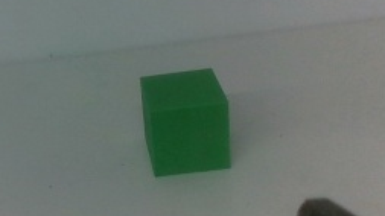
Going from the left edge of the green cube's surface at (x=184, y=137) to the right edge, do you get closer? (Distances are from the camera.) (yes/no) no
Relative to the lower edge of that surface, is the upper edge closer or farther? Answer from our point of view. closer
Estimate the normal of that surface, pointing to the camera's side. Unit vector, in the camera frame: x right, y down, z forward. (0.17, 0.49, -0.85)
